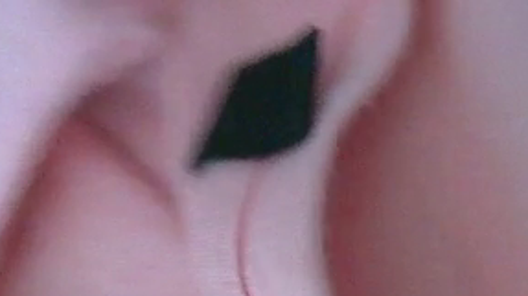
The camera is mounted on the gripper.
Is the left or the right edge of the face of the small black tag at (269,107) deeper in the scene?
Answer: Left
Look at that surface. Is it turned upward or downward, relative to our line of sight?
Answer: Up
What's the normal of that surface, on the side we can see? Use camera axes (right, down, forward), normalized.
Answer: (-0.46, -0.46, -0.76)
